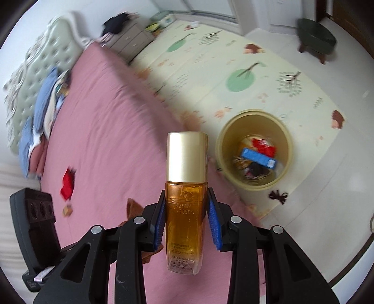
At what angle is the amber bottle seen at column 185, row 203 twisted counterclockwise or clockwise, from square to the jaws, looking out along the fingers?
3 deg CW
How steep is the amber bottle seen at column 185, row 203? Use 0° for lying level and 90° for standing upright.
5 deg
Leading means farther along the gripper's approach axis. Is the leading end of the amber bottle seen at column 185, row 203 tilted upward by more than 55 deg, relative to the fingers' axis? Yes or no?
yes
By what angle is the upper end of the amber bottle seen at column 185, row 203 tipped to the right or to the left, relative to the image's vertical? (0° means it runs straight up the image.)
3 deg right
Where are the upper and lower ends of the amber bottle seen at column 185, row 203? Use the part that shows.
column 189, row 131 and column 181, row 274
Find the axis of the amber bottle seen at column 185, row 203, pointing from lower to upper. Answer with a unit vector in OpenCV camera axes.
x=0.05, y=-1.00, z=0.06
